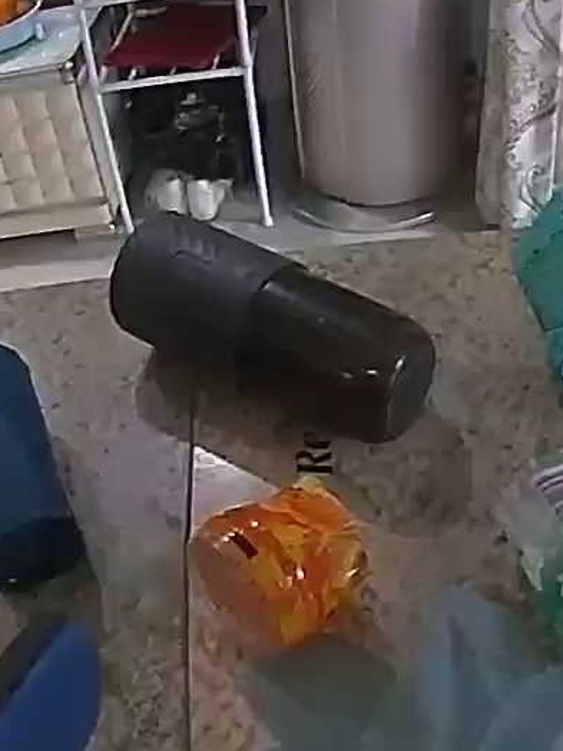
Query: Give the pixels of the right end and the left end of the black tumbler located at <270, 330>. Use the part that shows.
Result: <423, 406> and <119, 252>
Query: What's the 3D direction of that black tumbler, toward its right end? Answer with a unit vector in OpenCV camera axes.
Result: (0.82, 0.43, -0.38)
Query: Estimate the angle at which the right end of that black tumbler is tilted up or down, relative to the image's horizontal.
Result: 27 degrees down
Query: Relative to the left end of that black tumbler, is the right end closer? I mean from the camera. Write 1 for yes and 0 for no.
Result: 1
